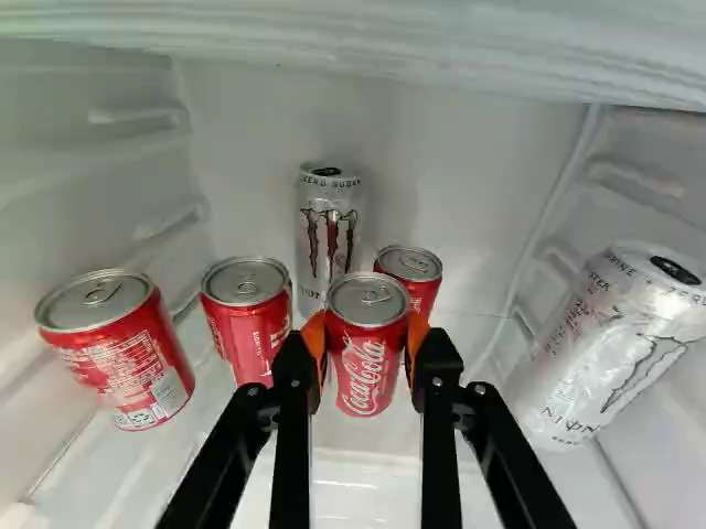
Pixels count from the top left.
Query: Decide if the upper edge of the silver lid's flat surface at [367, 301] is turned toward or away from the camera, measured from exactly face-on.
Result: Away.
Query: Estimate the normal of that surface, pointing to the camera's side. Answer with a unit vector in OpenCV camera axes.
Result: [-0.01, -0.82, -0.57]
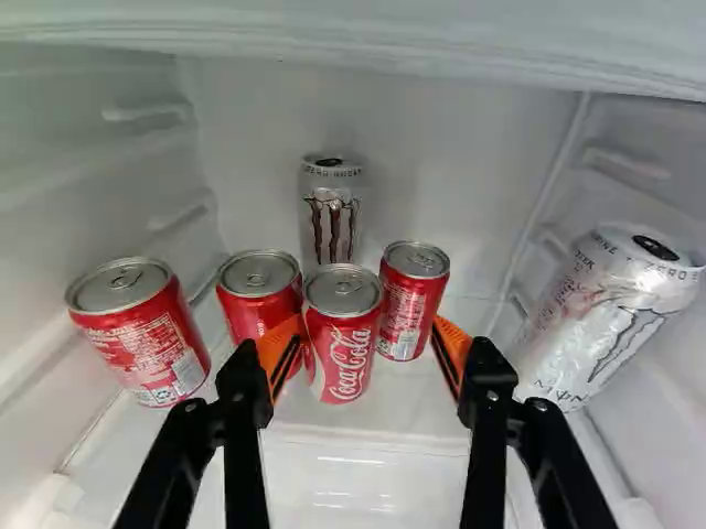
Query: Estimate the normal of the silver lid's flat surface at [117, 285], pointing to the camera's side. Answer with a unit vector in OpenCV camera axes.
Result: [0.08, -0.78, -0.62]
